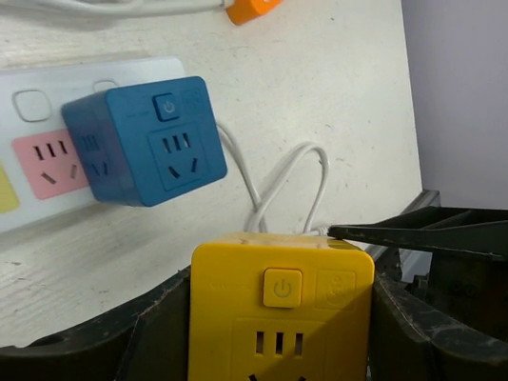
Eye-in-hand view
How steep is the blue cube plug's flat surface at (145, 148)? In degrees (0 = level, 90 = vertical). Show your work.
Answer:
Normal (right, down, forward): x=0.68, y=0.03, z=-0.73
Up: x=0.68, y=0.03, z=-0.73
Result: 1°
